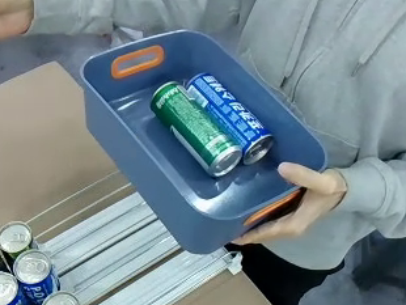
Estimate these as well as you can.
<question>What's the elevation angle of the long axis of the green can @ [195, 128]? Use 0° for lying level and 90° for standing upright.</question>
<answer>2 degrees</answer>
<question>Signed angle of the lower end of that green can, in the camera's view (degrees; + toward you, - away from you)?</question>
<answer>29</answer>
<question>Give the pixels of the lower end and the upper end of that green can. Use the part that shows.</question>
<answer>[232, 168] and [157, 89]</answer>
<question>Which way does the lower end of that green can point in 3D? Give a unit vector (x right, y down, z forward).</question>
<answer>x=0.60, y=0.67, z=-0.44</answer>
